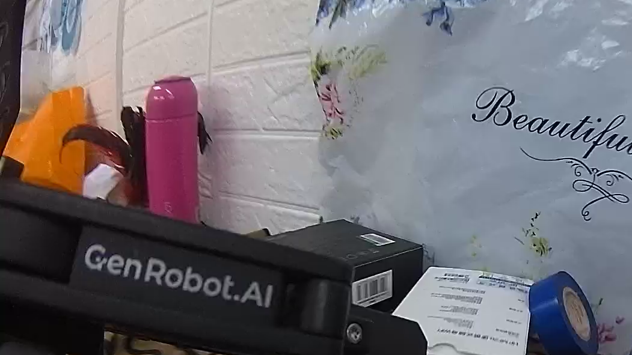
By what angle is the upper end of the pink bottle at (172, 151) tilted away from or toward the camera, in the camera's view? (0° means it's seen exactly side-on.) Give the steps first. Ends: upper (174, 76); lower (175, 227)
Axis, lower to upper (right, down, forward): [0.03, -0.98, -0.21]
Result: Toward the camera by 8 degrees.
